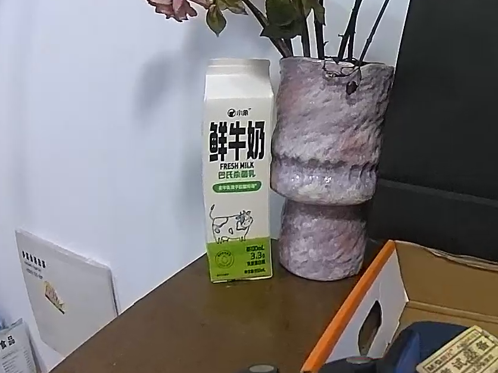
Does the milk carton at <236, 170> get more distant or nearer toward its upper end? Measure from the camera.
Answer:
nearer
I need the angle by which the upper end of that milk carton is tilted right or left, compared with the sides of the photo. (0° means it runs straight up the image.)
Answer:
2 degrees right
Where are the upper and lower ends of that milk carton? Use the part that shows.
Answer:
<244, 59> and <238, 281>
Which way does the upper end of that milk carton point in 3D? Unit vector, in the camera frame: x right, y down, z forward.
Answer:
(0.01, -0.97, -0.24)
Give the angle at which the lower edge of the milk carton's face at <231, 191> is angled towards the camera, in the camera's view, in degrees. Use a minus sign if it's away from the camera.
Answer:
-16
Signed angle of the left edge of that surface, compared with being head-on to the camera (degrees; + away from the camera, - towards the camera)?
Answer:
-4
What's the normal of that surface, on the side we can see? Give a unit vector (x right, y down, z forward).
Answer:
(0.10, 0.26, -0.96)
